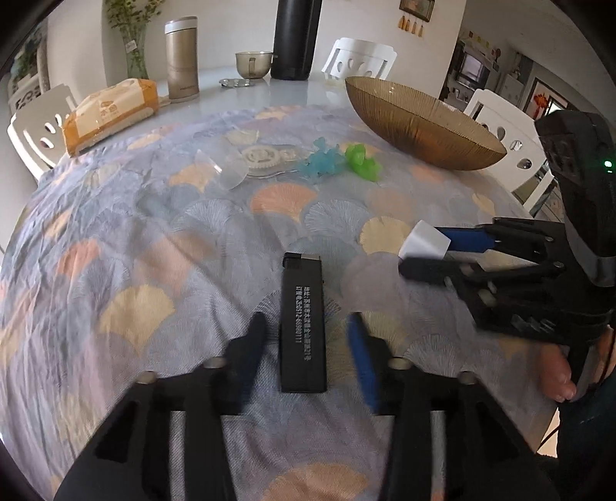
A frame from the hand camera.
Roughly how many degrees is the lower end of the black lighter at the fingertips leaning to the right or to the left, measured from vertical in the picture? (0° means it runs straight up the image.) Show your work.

Ends: lower column 304, row 392; upper column 301, row 252
Result: 1 degree right.

